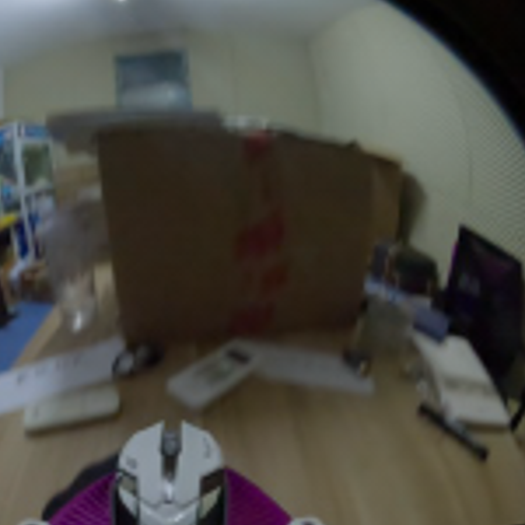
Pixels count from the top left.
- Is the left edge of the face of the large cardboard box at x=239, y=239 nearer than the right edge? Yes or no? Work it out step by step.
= Normal (right, down, forward): [0.36, 0.30, -0.88]
Result: Yes
